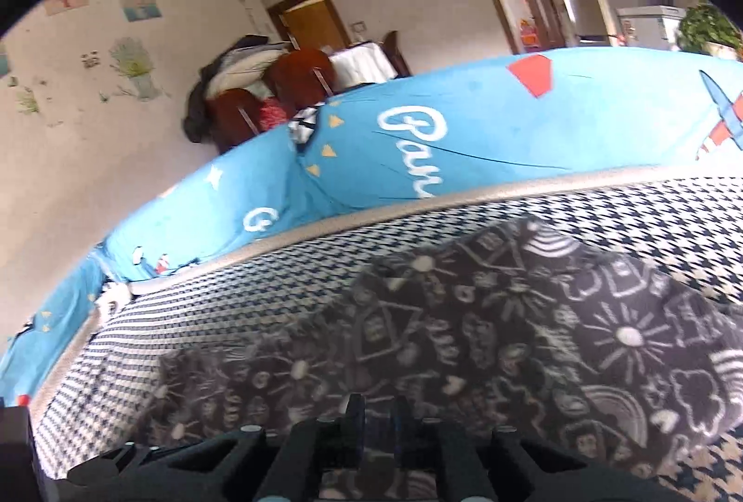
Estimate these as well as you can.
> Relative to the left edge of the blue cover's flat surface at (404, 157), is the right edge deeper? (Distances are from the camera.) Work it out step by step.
Normal (right, down, forward): [-0.35, 0.27, -0.90]
Result: No.
